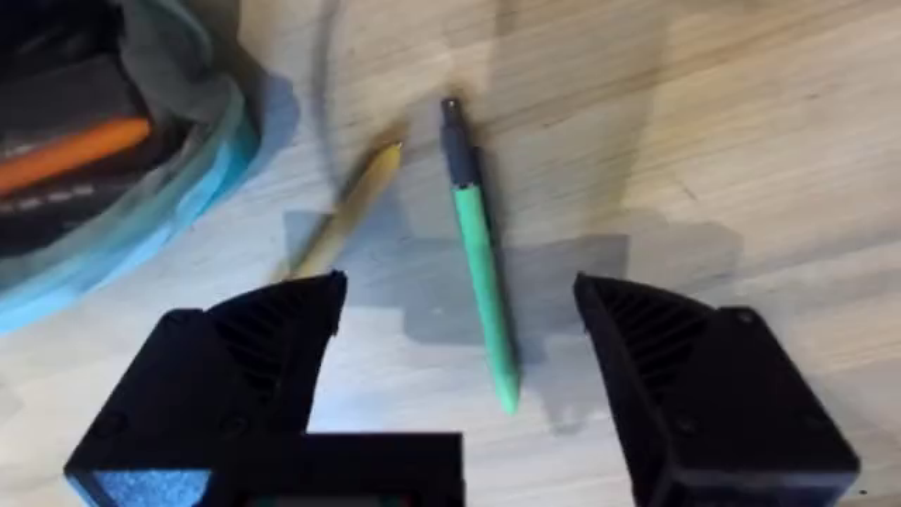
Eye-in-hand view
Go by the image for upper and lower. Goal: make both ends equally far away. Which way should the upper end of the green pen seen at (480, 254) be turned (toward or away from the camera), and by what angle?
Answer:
turn it away from the camera by 26 degrees
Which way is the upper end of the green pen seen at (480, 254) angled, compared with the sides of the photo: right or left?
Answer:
left
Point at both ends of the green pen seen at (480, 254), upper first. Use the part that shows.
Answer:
(448, 98) and (512, 413)
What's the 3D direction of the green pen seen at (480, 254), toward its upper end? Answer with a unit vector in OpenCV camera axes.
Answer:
x=-0.20, y=-0.90, z=-0.39
